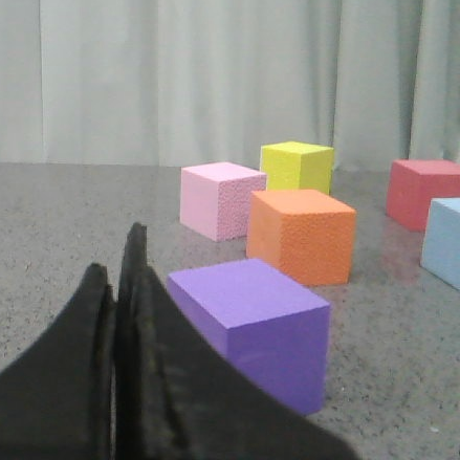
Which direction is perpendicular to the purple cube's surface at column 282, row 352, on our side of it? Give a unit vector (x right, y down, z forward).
[0.54, 0.30, -0.79]

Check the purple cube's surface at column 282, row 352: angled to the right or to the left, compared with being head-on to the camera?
right

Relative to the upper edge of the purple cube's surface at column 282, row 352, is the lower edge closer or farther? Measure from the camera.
farther

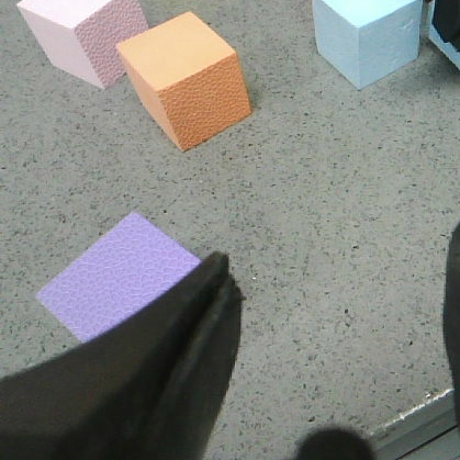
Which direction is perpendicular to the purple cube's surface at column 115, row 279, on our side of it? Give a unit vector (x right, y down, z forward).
[-0.22, -0.52, -0.83]

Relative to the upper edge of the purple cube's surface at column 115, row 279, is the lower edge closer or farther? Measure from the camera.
closer

